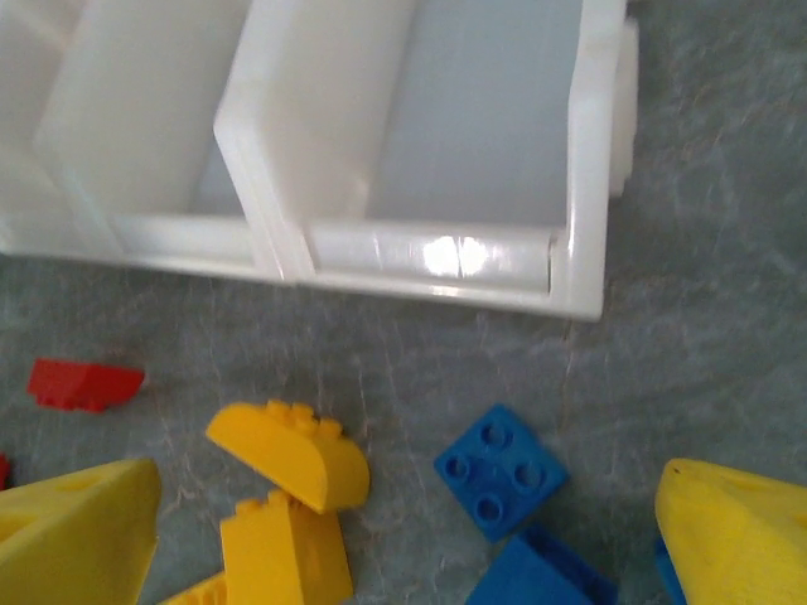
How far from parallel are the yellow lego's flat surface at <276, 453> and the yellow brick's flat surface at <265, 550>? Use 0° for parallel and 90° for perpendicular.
1 degree
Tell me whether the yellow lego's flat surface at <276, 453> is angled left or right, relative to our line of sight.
Left
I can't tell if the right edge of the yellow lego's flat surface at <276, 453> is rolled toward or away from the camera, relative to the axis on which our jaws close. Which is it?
Toward
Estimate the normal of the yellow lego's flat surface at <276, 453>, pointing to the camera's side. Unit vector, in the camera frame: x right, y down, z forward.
[-0.42, -0.28, -0.86]
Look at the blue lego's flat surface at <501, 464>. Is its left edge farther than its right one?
Yes
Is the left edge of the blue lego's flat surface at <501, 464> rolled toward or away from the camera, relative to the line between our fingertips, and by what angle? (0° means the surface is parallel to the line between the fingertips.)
25 degrees away
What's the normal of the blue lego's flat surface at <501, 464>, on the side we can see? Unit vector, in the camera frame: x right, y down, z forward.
[-0.44, -0.30, -0.85]
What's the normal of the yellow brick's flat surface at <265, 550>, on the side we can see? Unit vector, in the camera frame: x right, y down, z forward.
[-0.43, -0.28, -0.86]
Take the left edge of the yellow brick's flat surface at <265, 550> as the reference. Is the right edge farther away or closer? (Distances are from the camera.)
Closer
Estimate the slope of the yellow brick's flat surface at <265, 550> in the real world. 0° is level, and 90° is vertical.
2 degrees
